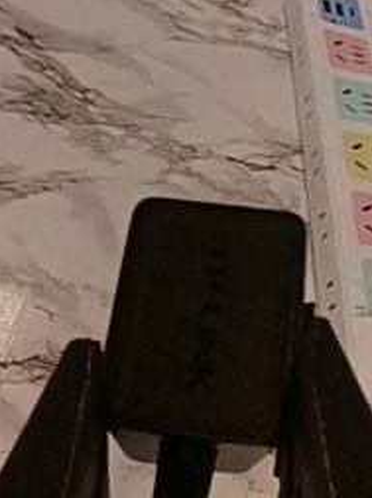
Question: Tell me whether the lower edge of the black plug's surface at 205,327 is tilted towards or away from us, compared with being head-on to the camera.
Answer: Towards us

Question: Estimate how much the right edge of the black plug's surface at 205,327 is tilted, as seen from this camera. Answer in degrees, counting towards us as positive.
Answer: 1

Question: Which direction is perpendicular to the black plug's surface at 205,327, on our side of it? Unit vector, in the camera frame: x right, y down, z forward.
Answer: (-0.05, -0.38, -0.92)

